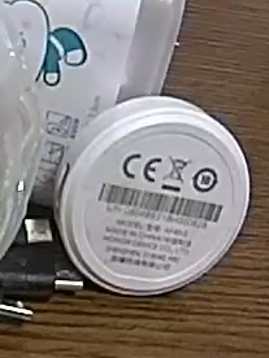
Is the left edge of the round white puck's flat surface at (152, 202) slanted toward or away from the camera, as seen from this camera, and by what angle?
toward the camera by 19 deg

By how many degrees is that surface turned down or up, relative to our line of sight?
down by 31 deg

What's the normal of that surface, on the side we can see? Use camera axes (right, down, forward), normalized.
(0.27, 0.48, -0.84)

